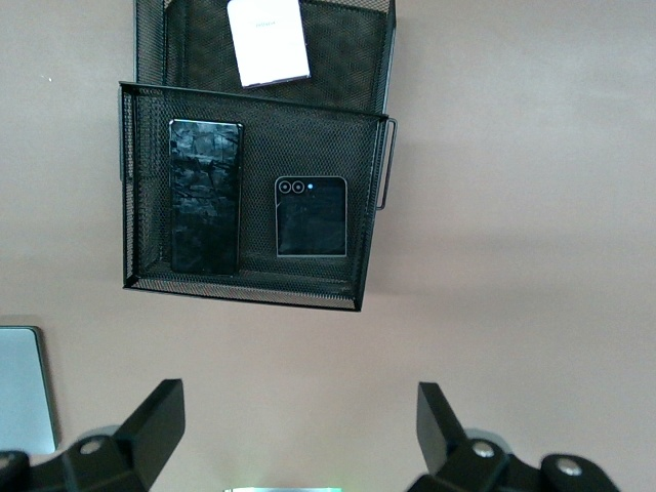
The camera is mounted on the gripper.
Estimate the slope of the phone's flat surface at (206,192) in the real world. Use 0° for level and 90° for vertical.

2 degrees

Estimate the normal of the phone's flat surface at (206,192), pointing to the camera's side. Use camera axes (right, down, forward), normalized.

[0.00, 0.23, -0.97]

